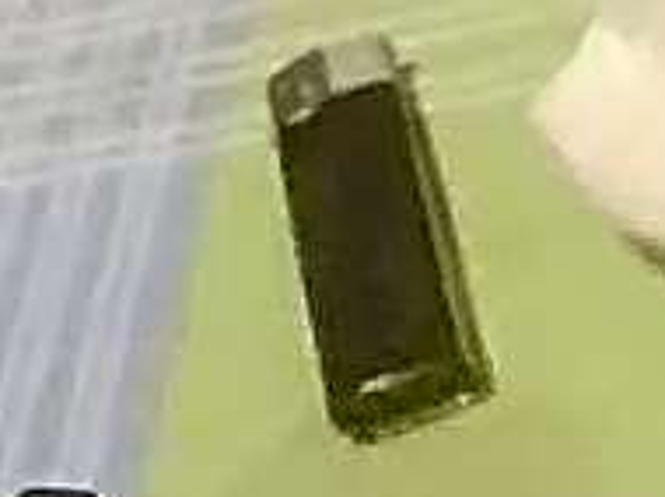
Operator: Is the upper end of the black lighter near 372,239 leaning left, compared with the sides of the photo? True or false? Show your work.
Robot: Ends: upper 330,45; lower 417,433
Result: true
